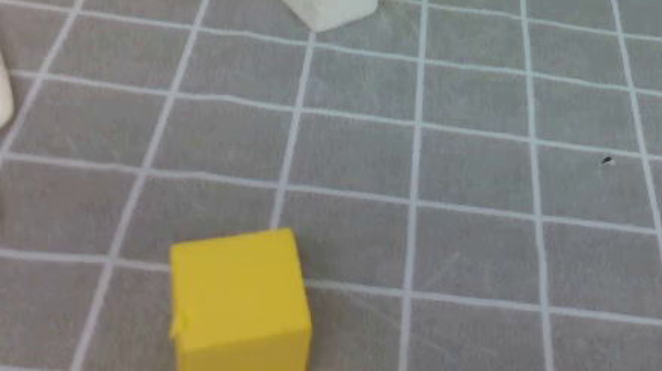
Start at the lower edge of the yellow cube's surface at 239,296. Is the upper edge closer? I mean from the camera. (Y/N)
N
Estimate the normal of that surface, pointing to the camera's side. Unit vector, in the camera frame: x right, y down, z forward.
(0.11, -0.62, -0.78)
